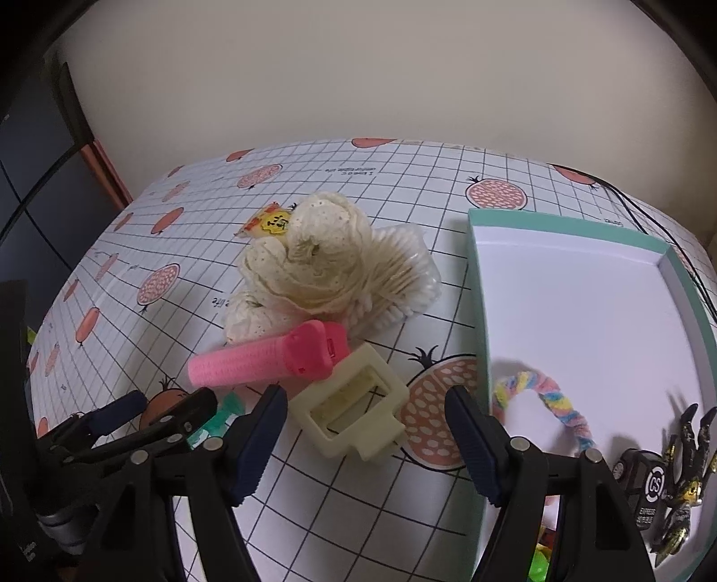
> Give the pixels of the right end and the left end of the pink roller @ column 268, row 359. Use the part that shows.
column 348, row 344 and column 188, row 373
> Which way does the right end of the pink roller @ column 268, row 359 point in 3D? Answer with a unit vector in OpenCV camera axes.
[0.92, -0.25, -0.31]
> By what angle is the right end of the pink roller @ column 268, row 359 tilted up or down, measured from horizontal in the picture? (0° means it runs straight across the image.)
10 degrees up
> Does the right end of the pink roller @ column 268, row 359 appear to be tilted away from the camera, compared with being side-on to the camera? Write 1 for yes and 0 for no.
0
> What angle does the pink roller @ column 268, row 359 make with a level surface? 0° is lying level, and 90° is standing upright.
13 degrees
